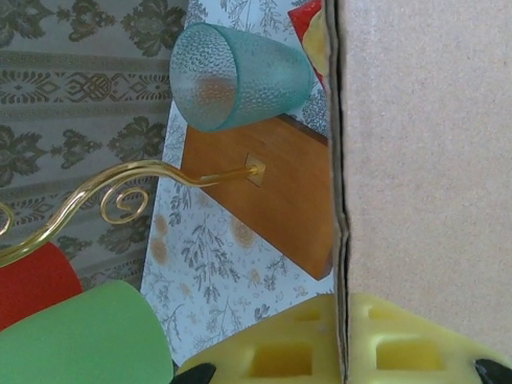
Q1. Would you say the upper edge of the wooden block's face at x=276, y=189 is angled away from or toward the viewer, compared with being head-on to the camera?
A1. Toward the viewer.

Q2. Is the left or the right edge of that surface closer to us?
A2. The right edge.

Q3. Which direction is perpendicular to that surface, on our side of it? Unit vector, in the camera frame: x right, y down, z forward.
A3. x=-0.71, y=0.21, z=-0.67

